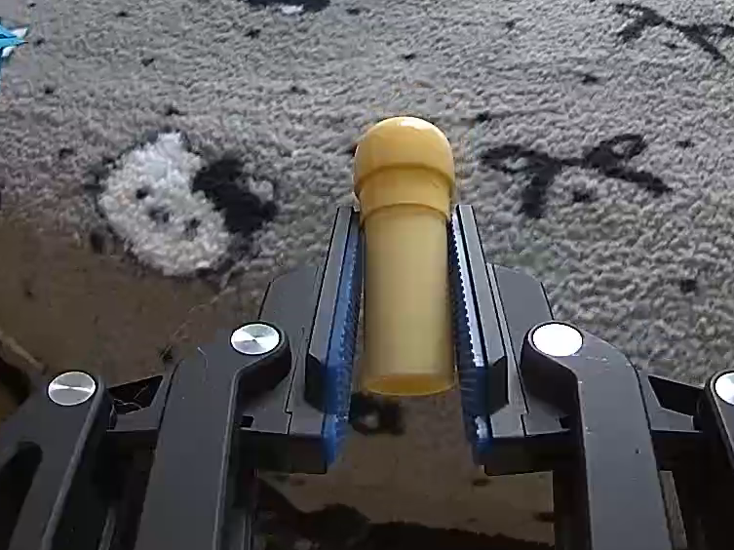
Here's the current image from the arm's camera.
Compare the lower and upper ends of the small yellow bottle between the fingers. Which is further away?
upper
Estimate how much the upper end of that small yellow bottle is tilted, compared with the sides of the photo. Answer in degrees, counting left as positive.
2
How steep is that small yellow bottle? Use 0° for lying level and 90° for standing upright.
4°
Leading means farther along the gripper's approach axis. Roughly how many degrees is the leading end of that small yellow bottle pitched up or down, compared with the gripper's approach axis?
up by 31°
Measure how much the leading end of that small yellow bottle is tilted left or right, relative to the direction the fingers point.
left by 1°
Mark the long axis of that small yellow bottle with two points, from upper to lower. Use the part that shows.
column 402, row 116 and column 410, row 398
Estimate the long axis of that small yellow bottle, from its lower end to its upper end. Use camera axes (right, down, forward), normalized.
(0.01, -0.90, 0.43)
